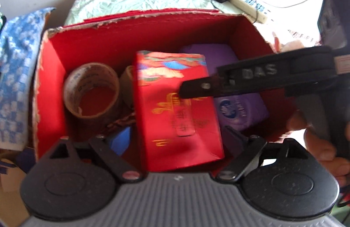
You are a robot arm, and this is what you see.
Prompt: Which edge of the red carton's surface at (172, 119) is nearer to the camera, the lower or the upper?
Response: The lower edge

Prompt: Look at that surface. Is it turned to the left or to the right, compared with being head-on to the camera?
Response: To the right

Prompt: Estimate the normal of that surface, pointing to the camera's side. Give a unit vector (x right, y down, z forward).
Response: (0.21, -0.24, -0.95)

